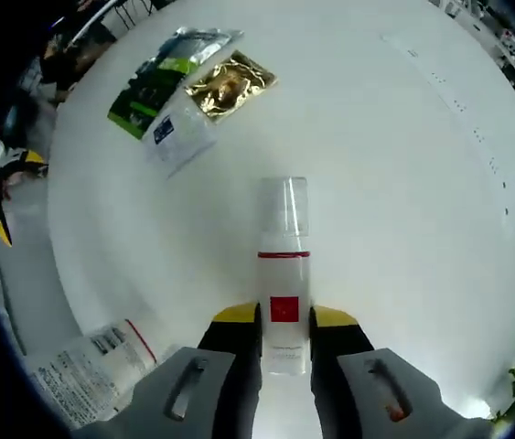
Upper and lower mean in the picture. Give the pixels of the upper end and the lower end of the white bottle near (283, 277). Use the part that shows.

(282, 177) and (284, 374)

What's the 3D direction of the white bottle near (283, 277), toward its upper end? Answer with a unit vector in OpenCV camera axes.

(0.01, -0.99, 0.11)

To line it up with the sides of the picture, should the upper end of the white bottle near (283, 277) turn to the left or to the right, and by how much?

turn it 1° to the right

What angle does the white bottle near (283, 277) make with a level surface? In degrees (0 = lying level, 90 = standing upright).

4°

